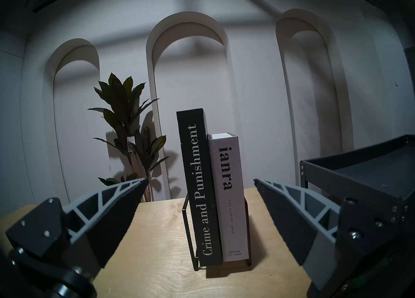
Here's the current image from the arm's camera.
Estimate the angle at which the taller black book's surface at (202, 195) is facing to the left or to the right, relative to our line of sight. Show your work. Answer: Normal (right, down, forward): [-0.02, 0.14, -0.99]
Result: 3 deg to the left.
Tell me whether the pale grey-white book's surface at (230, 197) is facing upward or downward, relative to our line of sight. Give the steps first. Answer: Normal (right, down, forward): [0.02, 0.14, -0.99]
Result: Downward.
